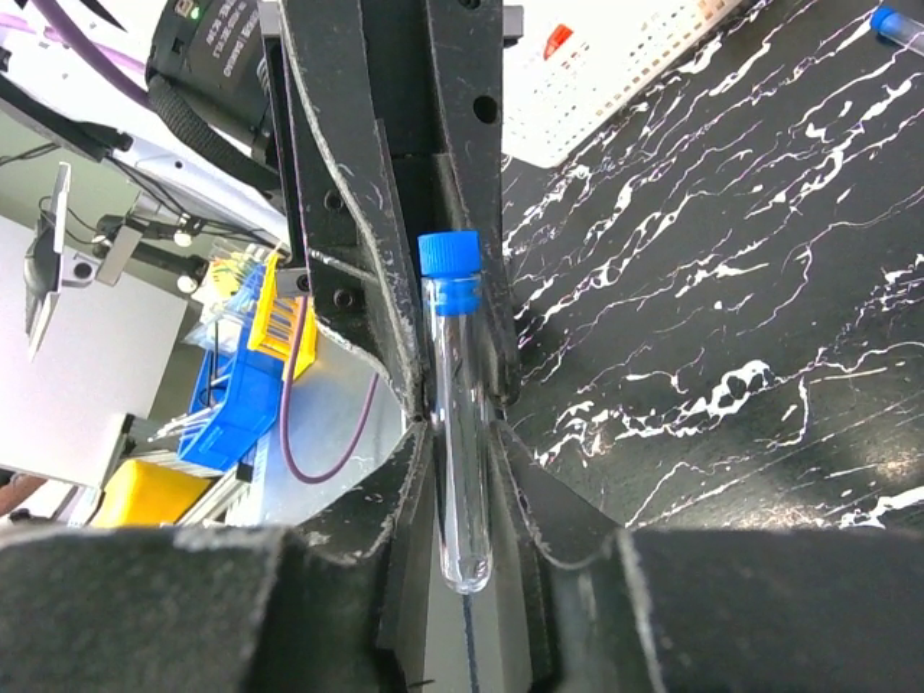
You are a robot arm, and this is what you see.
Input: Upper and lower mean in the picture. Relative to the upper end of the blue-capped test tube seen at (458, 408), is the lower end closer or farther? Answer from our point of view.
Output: Farther.
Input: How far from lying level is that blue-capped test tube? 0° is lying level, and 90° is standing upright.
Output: 34°.
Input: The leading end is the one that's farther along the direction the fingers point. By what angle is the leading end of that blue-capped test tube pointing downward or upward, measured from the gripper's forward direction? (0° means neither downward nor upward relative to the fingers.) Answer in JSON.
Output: {"direction": "up", "degrees": 54}
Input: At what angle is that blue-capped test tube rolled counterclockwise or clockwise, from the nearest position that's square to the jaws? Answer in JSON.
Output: {"direction": "CCW", "degrees": 3}
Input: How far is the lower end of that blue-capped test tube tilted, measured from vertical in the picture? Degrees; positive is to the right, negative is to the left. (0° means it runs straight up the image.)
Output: 3
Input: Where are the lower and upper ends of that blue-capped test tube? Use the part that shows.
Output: (469, 593) and (448, 231)
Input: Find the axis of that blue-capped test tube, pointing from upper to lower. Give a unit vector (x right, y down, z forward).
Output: x=0.05, y=0.97, z=0.23
